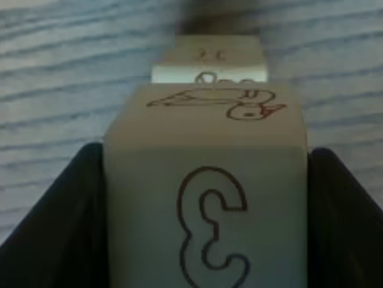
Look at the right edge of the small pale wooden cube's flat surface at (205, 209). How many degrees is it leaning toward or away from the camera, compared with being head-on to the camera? 3 degrees toward
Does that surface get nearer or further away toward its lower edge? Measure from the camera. further away
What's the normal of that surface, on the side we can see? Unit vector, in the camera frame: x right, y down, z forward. [-0.07, 0.24, -0.97]
